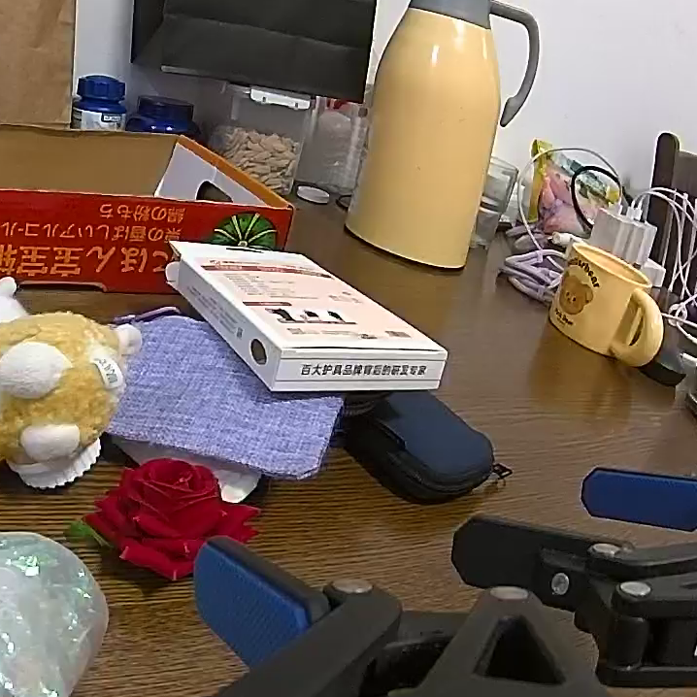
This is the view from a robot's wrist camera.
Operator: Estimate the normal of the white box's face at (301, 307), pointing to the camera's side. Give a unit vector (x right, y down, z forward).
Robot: (0.24, -0.91, -0.34)
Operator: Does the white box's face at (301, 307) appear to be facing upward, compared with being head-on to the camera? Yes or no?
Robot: Yes
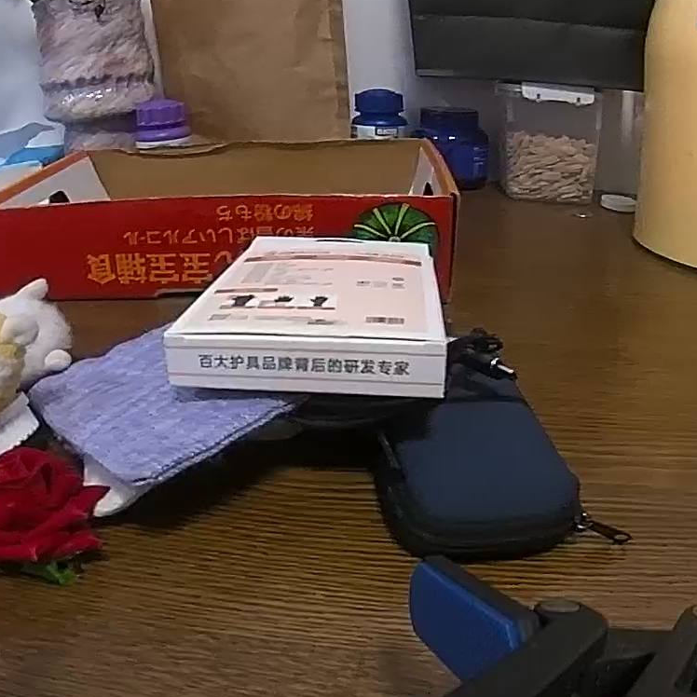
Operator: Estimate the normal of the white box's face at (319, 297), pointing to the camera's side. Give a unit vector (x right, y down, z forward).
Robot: (0.00, -0.93, -0.37)
